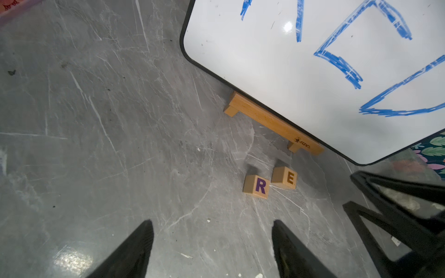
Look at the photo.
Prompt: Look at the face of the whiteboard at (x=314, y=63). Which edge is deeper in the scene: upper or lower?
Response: the lower edge

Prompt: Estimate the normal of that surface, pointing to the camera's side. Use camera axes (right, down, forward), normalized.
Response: [-0.10, 0.68, -0.72]

